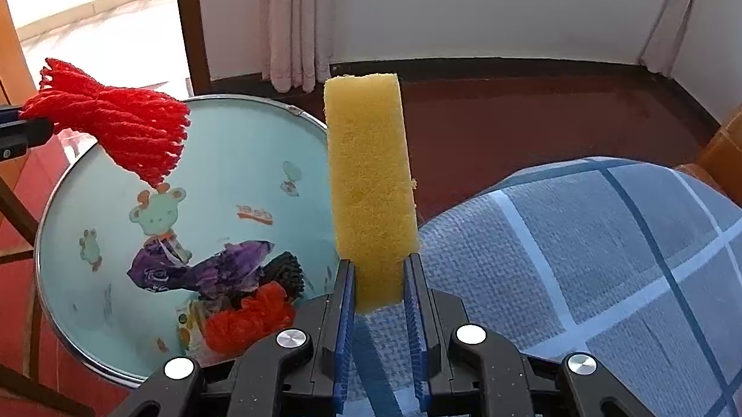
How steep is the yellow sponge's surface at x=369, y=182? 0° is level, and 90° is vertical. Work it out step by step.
Normal (right, down, forward): x=0.01, y=-0.09, z=-1.00
Up: x=0.16, y=-0.57, z=-0.80
Result: 31 degrees
